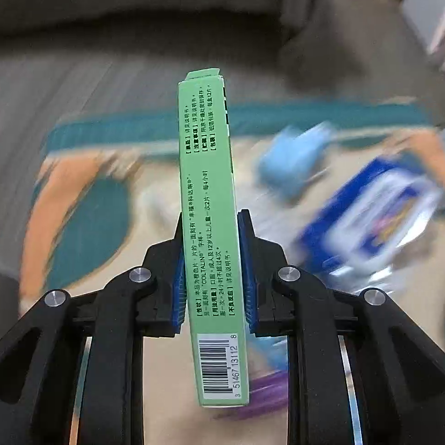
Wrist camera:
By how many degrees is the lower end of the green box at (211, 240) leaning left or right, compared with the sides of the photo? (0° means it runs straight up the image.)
4 deg right.
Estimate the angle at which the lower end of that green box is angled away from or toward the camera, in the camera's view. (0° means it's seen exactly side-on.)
4 deg toward.
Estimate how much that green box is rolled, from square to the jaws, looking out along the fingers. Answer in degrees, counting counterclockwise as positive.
5
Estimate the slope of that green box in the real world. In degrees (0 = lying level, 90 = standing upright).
13 deg.
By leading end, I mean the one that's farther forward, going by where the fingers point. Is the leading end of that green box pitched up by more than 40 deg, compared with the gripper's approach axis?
Yep.
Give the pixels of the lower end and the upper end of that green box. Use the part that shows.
(224, 406) and (200, 69)
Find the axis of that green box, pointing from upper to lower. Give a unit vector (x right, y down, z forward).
(0.08, 0.99, -0.11)
